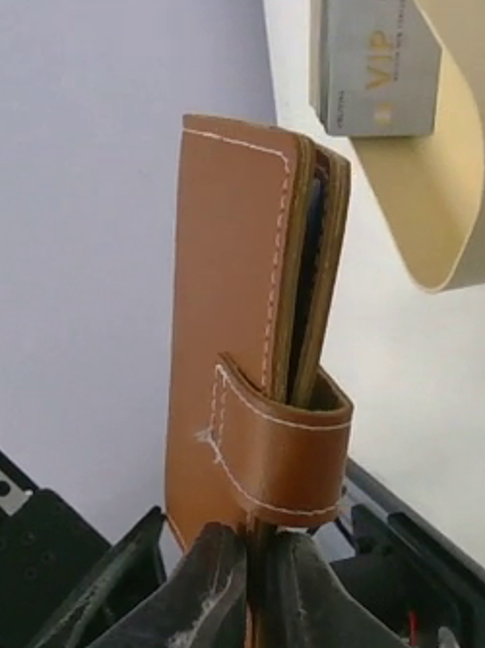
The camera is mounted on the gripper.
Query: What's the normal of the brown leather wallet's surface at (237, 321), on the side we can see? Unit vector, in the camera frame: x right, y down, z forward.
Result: [-0.93, -0.02, -0.36]
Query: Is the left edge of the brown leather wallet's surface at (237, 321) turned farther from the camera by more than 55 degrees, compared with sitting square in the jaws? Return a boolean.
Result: True
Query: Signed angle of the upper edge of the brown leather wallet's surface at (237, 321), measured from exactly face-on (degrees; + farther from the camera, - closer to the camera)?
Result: 3
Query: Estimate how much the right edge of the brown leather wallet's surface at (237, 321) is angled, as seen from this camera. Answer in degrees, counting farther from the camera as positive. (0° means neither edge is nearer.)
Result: -69
